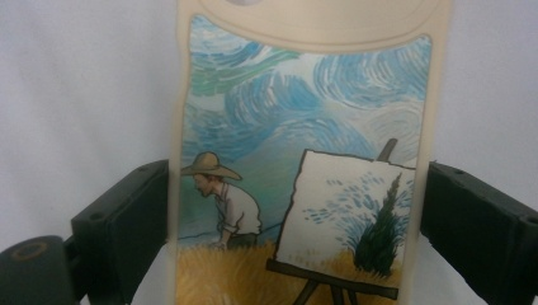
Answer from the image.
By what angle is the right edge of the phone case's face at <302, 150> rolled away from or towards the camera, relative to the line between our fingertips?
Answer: Away from the camera by 1°
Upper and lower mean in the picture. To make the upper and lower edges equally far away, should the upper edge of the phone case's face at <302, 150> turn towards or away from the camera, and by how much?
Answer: Turn it away from the camera by 3°
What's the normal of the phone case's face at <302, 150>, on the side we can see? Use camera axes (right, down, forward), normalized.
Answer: (0.03, 0.05, -1.00)
